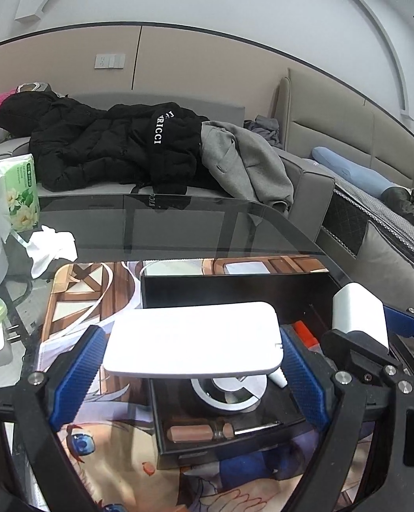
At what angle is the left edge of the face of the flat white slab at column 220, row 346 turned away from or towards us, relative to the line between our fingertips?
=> 5° away from us
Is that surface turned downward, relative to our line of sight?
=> no
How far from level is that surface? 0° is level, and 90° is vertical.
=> 13°
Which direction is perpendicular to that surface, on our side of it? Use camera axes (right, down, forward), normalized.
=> [-0.03, -0.78, -0.63]
